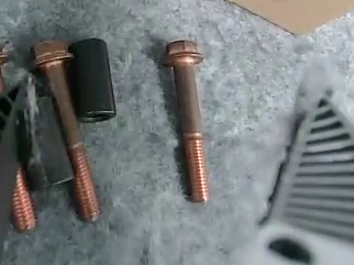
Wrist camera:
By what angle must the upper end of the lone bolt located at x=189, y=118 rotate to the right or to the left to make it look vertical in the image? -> turn it 7 degrees to the right
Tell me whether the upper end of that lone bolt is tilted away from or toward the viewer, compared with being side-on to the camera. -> away from the viewer
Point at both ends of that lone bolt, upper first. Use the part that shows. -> x=180, y=40 and x=199, y=202
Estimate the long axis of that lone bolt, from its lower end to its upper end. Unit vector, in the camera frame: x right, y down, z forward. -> [-0.08, -0.99, 0.13]
